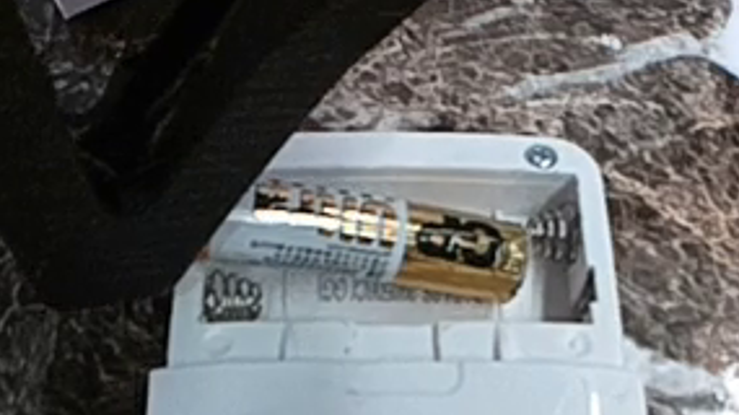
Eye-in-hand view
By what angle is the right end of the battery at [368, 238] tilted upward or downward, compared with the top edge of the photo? Downward by 9 degrees.
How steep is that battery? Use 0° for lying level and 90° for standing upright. 5 degrees.
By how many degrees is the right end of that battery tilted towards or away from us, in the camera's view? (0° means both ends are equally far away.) Towards us by 1 degree.
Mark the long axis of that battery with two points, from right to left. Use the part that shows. [528, 267] and [207, 217]
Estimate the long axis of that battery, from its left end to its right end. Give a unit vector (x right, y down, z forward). [0.99, 0.16, -0.02]
